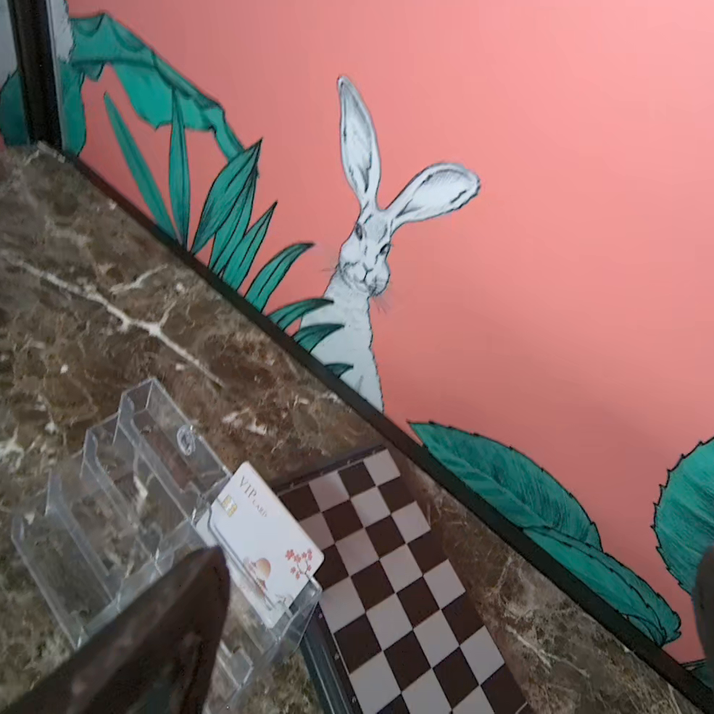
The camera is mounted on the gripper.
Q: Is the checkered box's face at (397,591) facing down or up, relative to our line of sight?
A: up
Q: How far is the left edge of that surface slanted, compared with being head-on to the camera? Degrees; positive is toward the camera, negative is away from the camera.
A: 16
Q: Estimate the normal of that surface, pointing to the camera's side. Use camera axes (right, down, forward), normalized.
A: [0.22, -0.67, -0.71]
